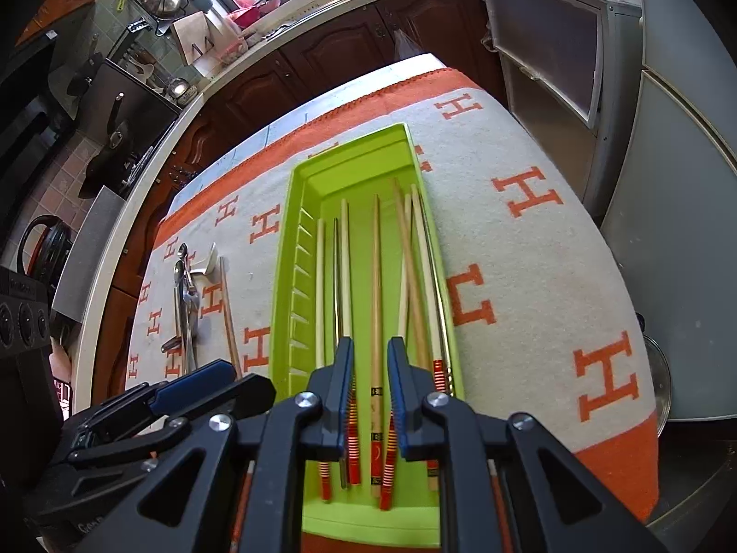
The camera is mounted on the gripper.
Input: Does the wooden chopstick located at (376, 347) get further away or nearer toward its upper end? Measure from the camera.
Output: Further away.
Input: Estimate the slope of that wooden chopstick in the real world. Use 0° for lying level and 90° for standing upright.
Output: 0°.
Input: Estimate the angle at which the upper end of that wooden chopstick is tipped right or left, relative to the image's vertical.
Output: 0°.
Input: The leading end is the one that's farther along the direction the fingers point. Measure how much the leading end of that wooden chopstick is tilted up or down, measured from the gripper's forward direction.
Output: 48° up.
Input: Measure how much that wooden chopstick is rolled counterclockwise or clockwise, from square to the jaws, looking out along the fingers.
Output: 0°.
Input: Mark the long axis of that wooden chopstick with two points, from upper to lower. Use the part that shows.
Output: (375, 195) and (376, 497)
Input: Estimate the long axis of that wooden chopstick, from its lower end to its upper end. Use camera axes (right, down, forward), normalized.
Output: x=0.01, y=-0.89, z=0.45
